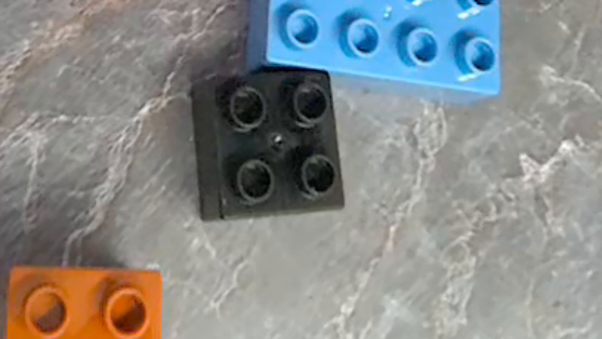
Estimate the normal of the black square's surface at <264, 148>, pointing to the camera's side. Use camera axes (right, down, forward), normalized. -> [0.31, -0.08, -0.95]
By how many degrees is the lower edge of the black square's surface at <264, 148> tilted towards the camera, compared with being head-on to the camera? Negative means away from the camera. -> 6
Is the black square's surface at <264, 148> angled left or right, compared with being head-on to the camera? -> right
